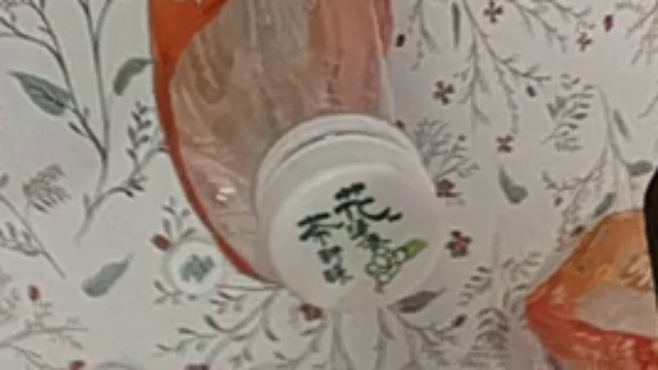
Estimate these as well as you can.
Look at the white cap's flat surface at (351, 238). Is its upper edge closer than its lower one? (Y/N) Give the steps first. Normal (right, down, forward): x=0.24, y=0.34, z=-0.91
Result: Y
